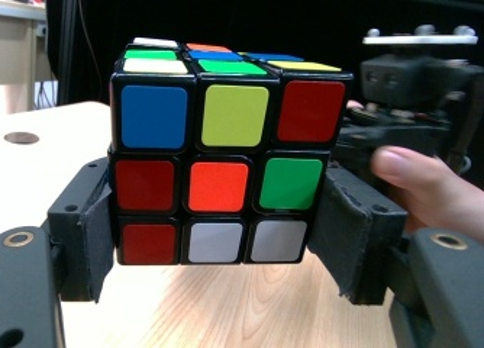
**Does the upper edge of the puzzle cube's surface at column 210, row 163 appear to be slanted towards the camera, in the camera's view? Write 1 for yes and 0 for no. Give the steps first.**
Normal (right, down, forward): (0.24, 0.42, -0.88)
Result: 1

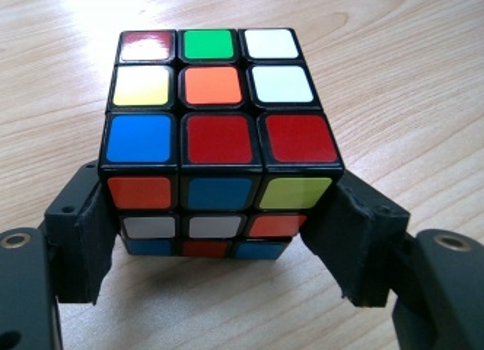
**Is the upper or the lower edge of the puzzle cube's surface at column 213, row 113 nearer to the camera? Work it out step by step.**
Normal (right, down, forward): (0.16, -0.52, -0.84)
Result: Lower.

